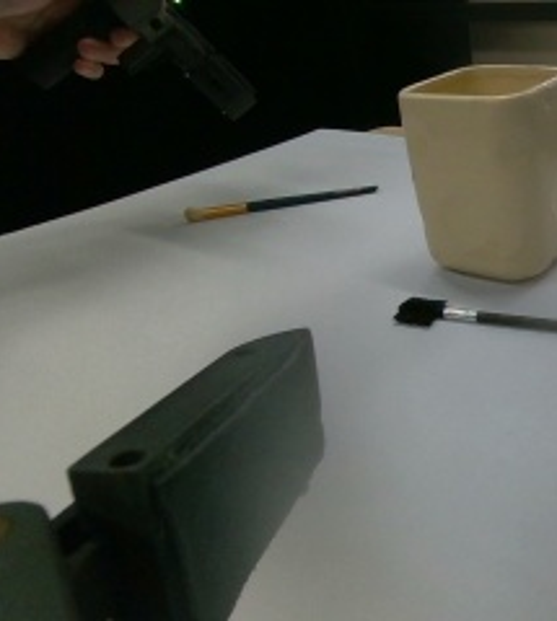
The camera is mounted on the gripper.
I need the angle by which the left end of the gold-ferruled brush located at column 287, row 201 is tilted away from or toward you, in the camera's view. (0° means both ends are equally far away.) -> 9 degrees away
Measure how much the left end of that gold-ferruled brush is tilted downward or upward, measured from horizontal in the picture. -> 9 degrees down
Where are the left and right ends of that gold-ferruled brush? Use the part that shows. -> column 186, row 217 and column 377, row 188
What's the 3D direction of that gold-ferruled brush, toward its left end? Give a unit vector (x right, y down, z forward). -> (-0.96, 0.20, 0.21)
